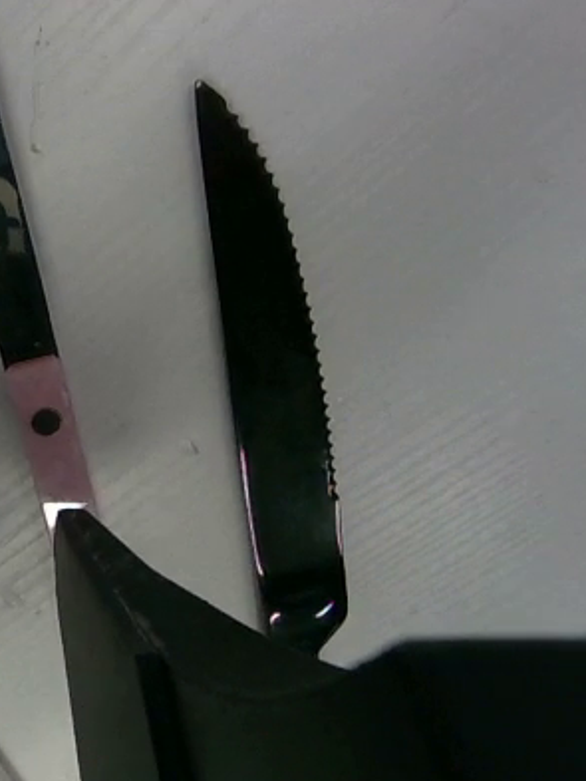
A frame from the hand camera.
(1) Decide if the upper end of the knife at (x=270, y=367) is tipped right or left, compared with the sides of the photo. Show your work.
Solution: Ends: upper (x=224, y=77); lower (x=312, y=652)
Result: Left.
